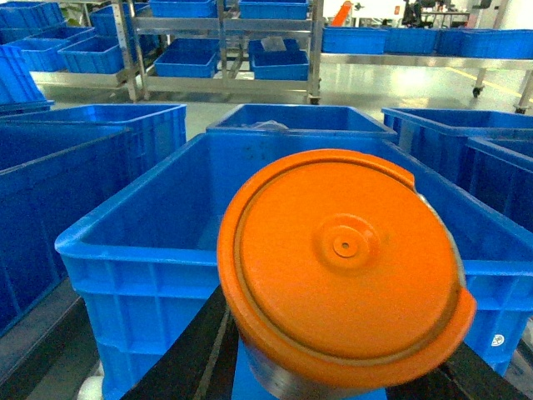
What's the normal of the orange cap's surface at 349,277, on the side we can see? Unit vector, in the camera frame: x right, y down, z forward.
(0.00, -0.28, -0.96)
